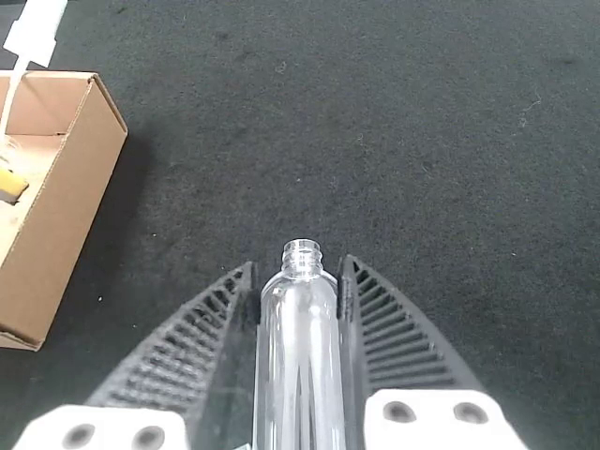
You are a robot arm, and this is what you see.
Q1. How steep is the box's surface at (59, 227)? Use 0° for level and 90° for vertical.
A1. 86°

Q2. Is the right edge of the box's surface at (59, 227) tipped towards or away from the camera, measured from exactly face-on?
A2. away from the camera

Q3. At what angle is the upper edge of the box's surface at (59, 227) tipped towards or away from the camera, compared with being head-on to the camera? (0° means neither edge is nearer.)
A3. towards the camera by 8°

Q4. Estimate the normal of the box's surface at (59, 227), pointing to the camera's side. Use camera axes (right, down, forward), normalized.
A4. (0.99, 0.07, -0.08)

